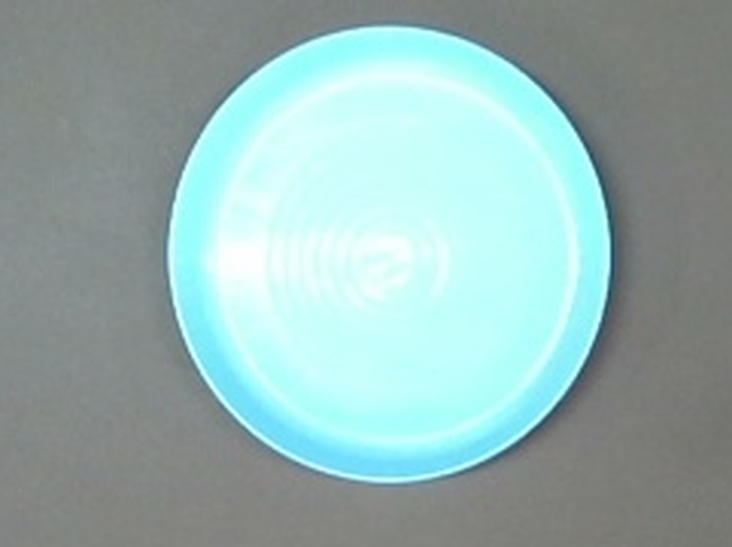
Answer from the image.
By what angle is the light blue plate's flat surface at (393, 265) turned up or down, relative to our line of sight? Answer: up by 1°
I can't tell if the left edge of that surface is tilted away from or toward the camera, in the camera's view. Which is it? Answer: away
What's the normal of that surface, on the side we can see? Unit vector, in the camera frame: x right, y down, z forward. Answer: [-0.17, -0.02, -0.99]
